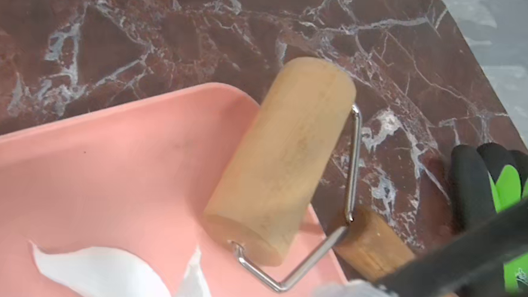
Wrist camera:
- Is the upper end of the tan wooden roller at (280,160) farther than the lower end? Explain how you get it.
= Ends: upper (325,61); lower (237,253)
Axis, lower to upper (right, down, forward): x=0.37, y=-0.78, z=0.51
Result: yes
